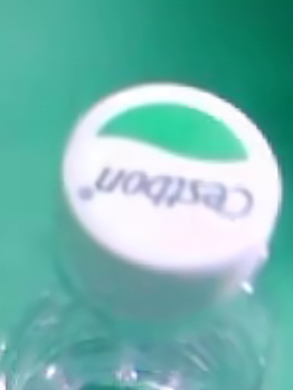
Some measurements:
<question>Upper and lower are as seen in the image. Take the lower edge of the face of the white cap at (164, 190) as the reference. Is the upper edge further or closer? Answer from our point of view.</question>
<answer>further</answer>
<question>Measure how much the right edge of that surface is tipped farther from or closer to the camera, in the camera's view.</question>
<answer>farther from the camera by 6 degrees</answer>
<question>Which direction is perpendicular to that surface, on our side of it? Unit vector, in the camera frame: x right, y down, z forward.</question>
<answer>(0.07, -0.52, -0.85)</answer>
